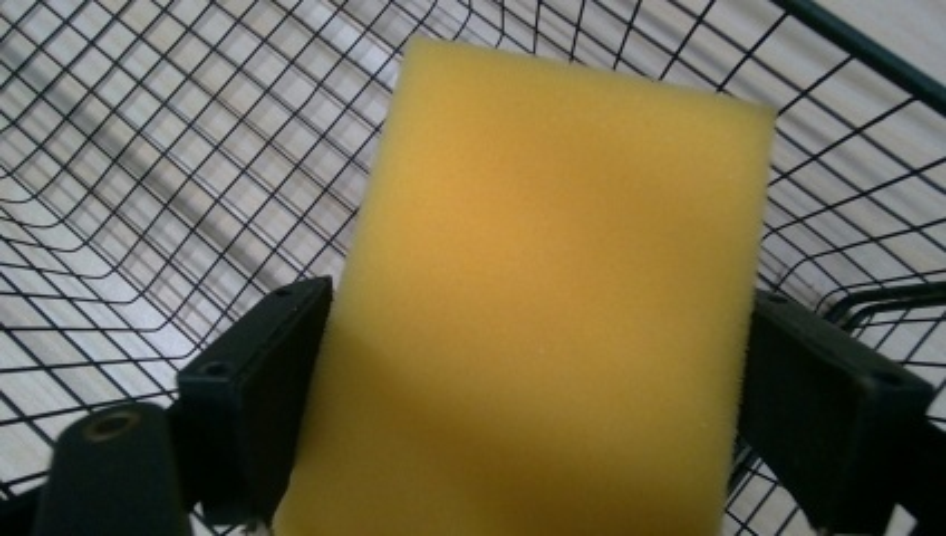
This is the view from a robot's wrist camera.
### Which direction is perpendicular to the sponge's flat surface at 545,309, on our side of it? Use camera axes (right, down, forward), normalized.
[-0.04, -0.10, -0.99]

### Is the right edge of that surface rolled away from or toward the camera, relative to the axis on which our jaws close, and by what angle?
3 deg toward the camera

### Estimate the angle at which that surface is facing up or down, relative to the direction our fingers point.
23 deg up

